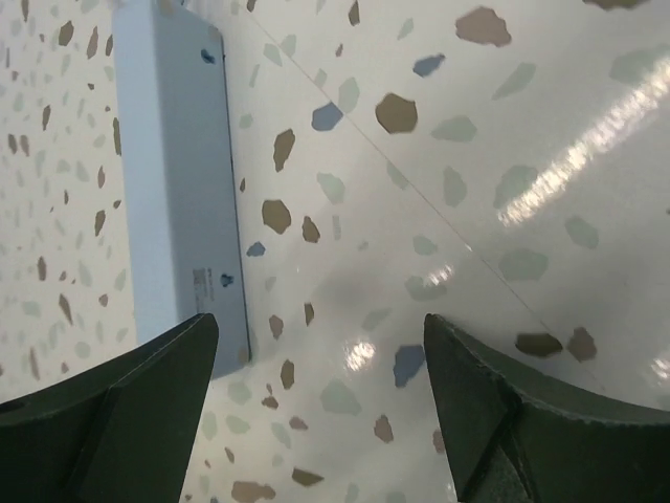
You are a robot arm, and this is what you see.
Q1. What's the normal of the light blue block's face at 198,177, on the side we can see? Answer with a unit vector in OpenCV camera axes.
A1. (0.86, -0.11, -0.51)

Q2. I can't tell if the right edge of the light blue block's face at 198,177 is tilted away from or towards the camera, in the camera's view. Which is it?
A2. Away

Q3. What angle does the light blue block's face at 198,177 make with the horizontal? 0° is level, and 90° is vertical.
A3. 88°

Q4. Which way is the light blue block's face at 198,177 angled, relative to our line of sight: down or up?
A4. Up

